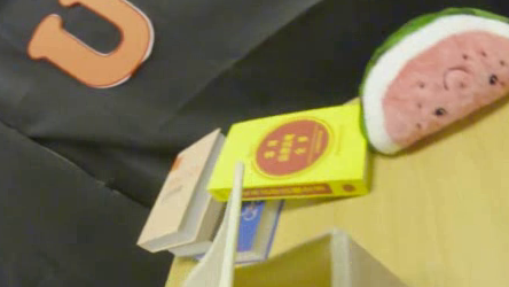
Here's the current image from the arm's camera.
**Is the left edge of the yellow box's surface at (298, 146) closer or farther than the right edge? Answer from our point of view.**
farther

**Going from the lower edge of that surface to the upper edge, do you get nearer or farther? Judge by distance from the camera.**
farther

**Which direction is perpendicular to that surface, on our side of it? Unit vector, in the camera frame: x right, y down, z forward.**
(-0.45, -0.64, -0.62)

